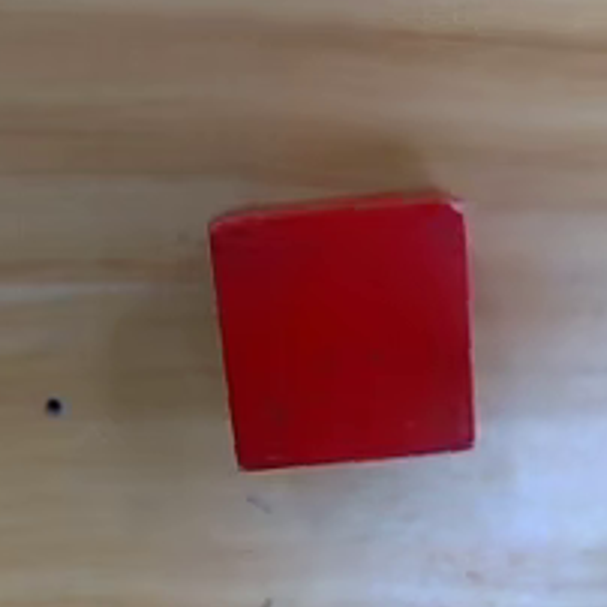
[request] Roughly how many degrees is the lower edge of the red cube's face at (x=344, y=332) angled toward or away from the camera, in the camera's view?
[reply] 8 degrees away from the camera
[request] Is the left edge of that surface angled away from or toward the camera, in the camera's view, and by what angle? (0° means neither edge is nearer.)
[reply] 2 degrees toward the camera
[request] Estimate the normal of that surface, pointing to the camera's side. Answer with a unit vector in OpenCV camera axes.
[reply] [0.00, 0.12, -0.99]
